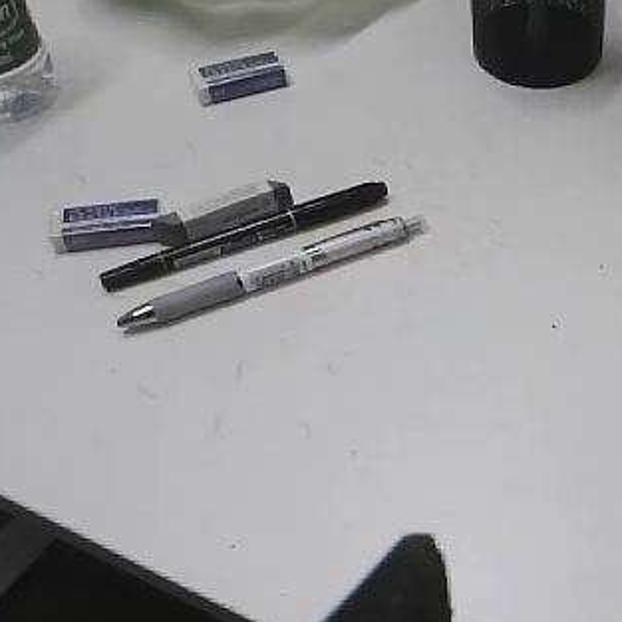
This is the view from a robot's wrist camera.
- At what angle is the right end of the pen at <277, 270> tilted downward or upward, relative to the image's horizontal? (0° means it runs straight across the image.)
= upward by 19°
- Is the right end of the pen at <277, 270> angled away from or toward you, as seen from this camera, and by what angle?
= away from me by 10°
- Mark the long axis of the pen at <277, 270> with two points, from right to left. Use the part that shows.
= <423, 219> and <118, 326>
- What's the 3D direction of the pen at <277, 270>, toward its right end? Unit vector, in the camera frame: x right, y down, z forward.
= (0.91, -0.37, 0.17)
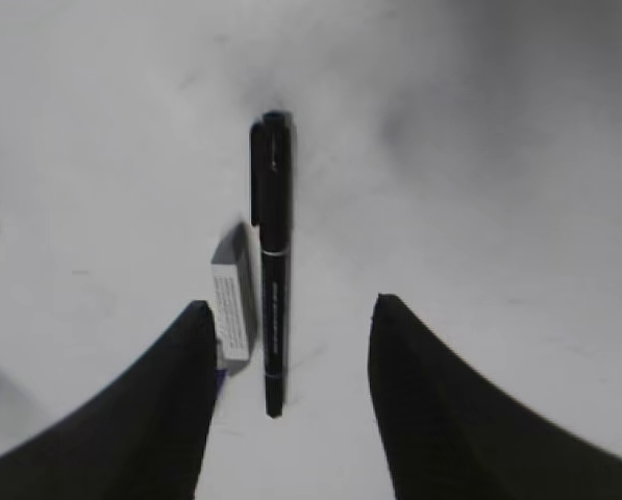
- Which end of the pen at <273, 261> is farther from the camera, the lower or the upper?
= the lower end
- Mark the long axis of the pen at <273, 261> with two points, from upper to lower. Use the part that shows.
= <269, 111> and <276, 417>
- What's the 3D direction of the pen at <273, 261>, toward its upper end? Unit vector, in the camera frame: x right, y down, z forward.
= (0.02, -0.85, -0.53)
